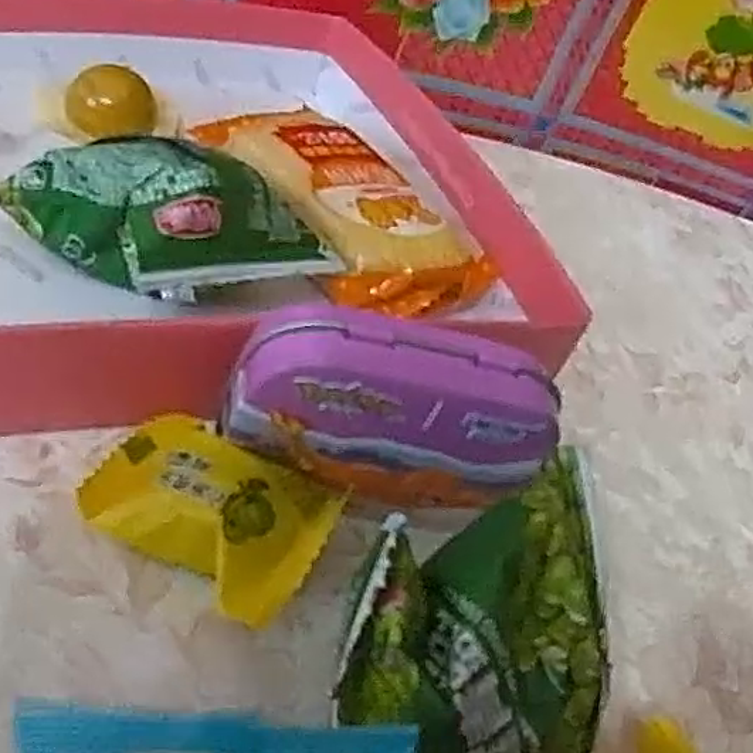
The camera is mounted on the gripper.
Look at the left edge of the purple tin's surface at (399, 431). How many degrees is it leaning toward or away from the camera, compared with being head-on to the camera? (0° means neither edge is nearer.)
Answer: 7 degrees toward
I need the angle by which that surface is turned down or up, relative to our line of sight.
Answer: 48 degrees down
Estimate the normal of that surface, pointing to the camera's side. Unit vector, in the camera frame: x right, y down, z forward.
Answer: [0.07, 0.69, -0.72]
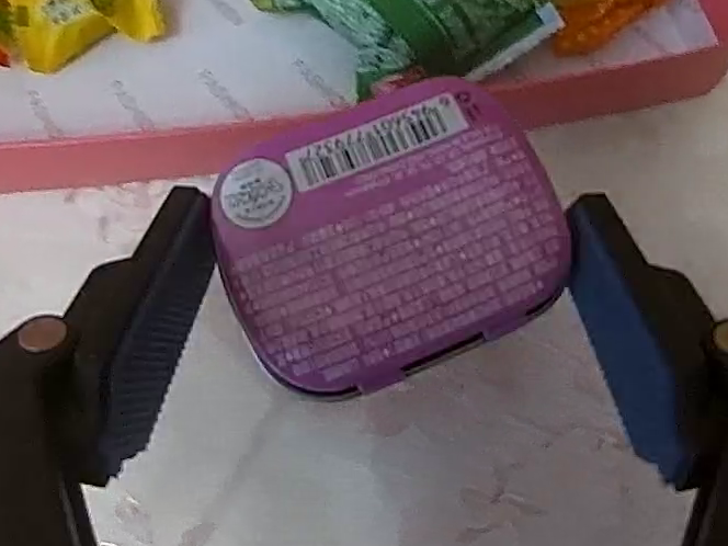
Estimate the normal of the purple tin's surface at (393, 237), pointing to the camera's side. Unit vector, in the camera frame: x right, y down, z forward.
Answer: [-0.05, -0.20, -0.98]
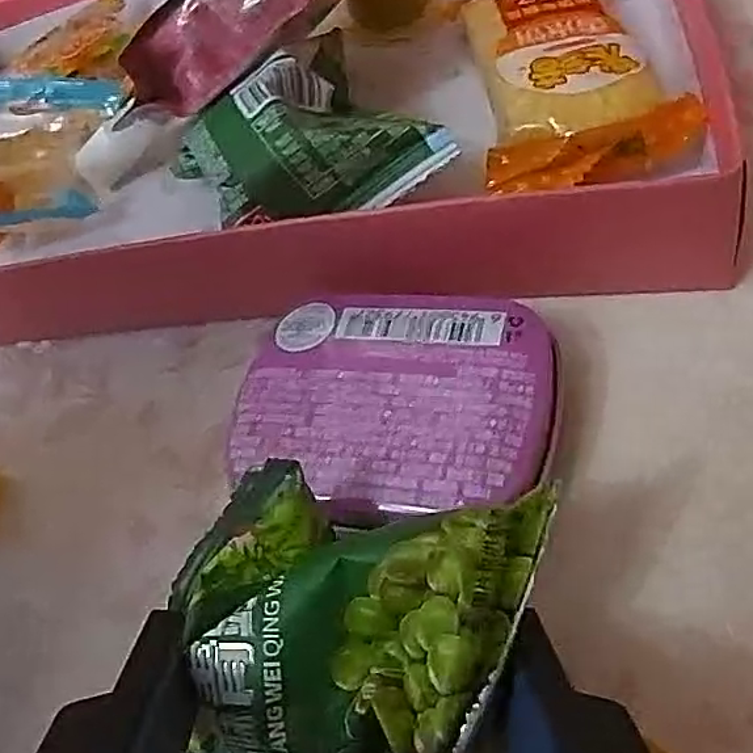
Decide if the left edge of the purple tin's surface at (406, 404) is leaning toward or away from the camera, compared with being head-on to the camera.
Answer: Away
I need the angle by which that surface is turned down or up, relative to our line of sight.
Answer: 32 degrees up
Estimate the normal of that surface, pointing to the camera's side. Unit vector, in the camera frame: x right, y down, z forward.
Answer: [-0.27, -0.54, -0.80]
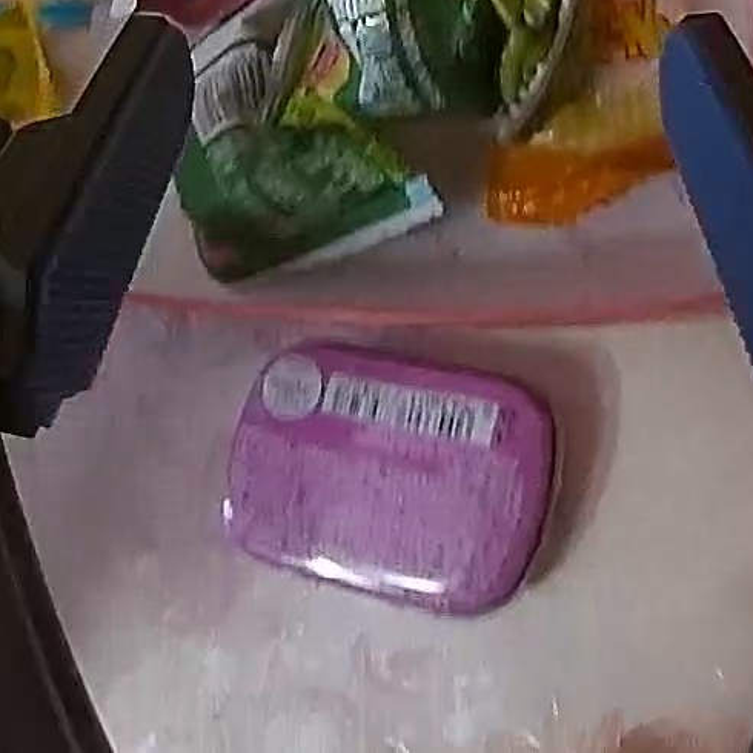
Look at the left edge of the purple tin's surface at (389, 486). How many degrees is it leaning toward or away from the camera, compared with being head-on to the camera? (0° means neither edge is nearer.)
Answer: 21 degrees away
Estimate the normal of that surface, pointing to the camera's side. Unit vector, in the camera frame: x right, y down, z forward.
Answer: [-0.38, -0.10, -0.92]
